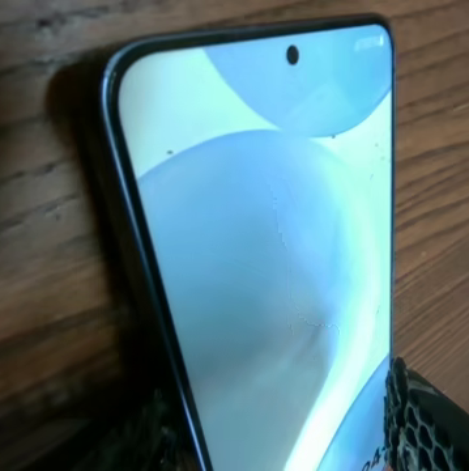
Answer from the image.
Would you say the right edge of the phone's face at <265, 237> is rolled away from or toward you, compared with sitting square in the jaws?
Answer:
Away from me
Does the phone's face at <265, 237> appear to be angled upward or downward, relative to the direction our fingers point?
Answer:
Upward
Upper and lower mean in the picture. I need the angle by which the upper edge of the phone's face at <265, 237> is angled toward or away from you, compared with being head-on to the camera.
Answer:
Toward me by 15°
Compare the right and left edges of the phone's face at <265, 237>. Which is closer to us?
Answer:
The left edge
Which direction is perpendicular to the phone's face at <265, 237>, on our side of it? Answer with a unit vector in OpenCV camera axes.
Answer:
x=0.54, y=0.21, z=-0.81
